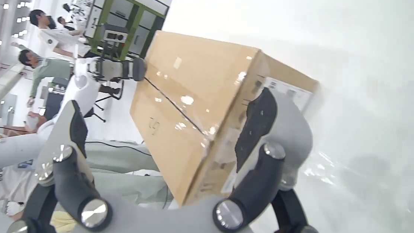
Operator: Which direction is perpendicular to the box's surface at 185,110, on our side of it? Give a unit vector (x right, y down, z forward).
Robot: (-0.73, -0.11, -0.68)
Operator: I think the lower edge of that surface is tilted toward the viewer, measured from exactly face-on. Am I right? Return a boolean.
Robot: True
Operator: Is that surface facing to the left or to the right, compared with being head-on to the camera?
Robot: To the left.
